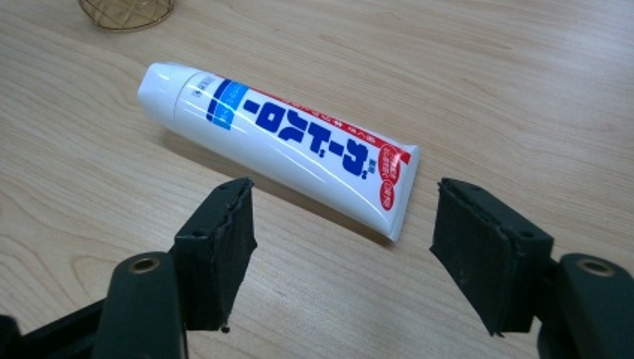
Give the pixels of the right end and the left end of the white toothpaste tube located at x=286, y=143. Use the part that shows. x=415, y=199 and x=142, y=81
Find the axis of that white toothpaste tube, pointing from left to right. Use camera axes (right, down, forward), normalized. x=0.91, y=0.40, z=-0.06
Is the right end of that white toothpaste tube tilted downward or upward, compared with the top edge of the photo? Down.
